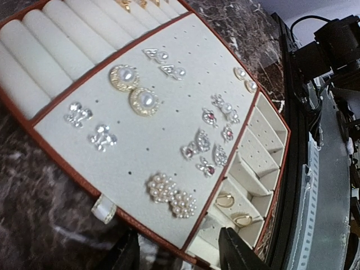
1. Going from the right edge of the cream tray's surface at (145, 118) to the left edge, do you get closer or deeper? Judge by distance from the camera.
closer
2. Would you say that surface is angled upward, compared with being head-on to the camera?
yep
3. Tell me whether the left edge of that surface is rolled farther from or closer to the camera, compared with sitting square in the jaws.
closer to the camera
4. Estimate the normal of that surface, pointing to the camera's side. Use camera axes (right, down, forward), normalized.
[0.53, -0.25, -0.81]
